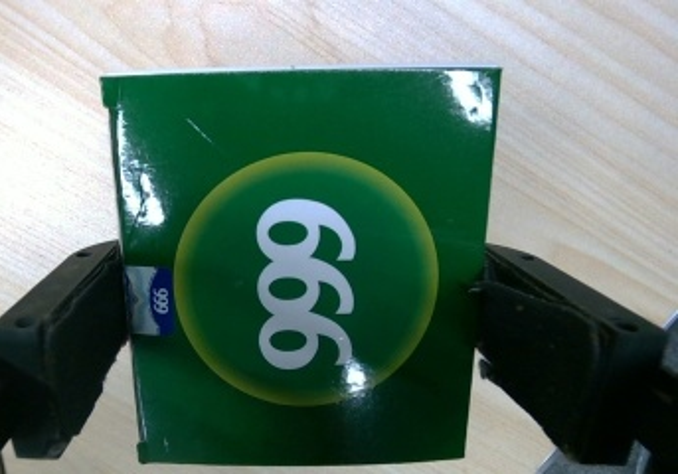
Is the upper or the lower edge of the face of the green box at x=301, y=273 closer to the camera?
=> the upper edge
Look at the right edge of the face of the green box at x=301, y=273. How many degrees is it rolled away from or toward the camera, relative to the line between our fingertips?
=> 0°
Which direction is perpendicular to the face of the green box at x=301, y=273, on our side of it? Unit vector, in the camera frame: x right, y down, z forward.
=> (0.18, 0.23, -0.96)
